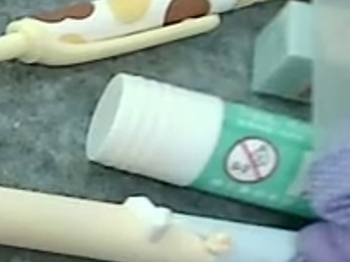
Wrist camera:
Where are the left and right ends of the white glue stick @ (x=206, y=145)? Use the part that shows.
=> (x=94, y=112) and (x=328, y=183)
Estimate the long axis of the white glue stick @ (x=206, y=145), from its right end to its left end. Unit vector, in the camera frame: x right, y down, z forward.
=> [-0.91, -0.33, -0.26]
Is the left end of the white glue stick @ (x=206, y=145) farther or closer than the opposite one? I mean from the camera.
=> Closer.
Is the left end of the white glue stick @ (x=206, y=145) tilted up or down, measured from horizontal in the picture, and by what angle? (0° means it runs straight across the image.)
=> 17 degrees up.
